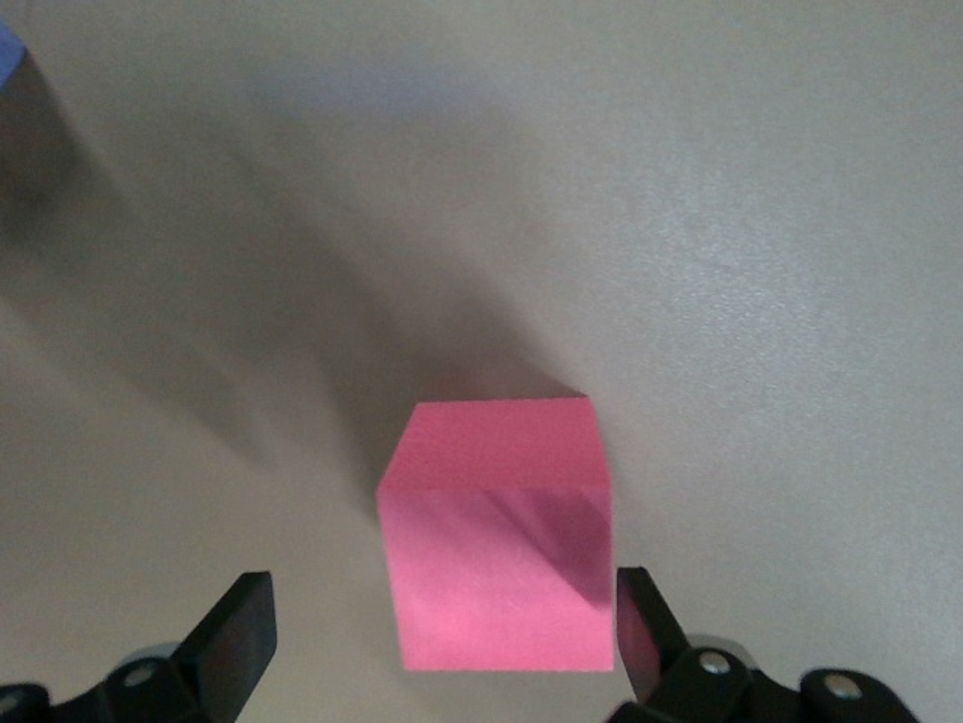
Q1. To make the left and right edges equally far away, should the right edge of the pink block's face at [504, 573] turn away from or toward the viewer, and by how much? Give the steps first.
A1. Normal (right, down, forward): x=-0.07, y=0.29, z=-0.96
Result: Turn it 2 deg away from the viewer

